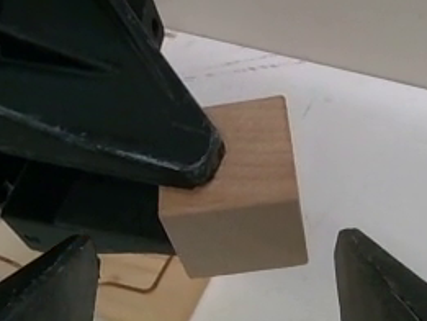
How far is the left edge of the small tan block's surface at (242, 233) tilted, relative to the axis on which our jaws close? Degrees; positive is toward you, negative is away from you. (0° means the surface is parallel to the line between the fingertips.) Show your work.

Normal (right, down, forward): x=-0.01, y=0.69, z=-0.73
Line between the fingertips: x=1.00, y=-0.01, z=-0.05
Result: 1

